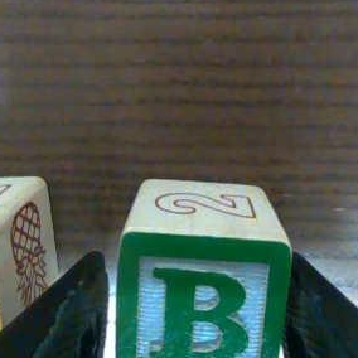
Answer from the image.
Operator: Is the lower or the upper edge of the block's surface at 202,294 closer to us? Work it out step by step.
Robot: Normal (right, down, forward): [-0.04, 0.29, -0.96]
Result: upper
